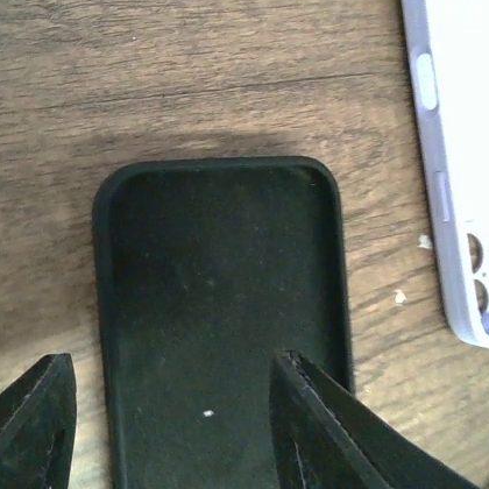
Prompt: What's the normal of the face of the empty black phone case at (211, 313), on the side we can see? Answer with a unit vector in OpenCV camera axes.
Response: (0.46, 0.04, -0.89)

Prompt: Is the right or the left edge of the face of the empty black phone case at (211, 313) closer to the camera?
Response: the left edge

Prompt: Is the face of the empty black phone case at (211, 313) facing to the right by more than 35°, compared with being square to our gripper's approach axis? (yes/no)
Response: no

